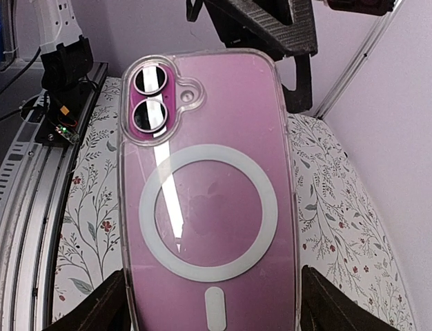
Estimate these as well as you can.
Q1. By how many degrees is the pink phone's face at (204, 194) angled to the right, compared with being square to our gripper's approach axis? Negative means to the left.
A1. 1

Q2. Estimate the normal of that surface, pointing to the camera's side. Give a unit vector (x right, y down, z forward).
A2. (0.02, -0.16, -0.99)

